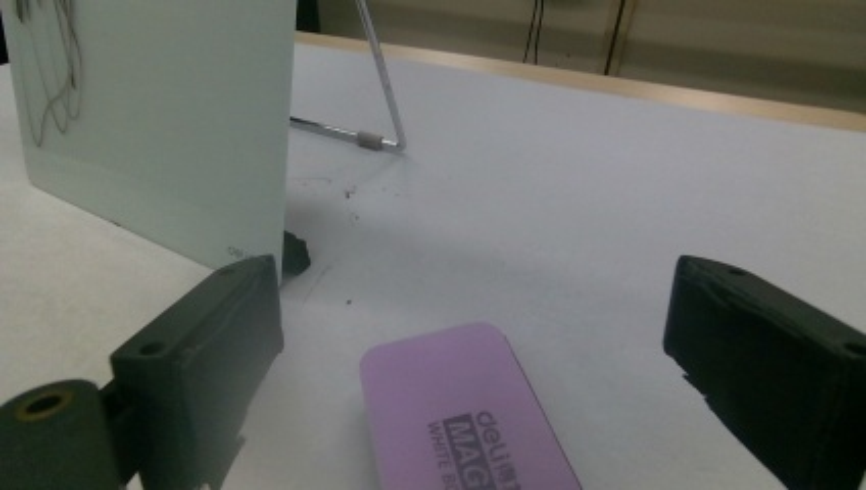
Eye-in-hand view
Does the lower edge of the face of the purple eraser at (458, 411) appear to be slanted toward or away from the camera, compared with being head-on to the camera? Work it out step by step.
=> Normal (right, down, forward): x=-0.03, y=-0.76, z=-0.65
Result: toward the camera
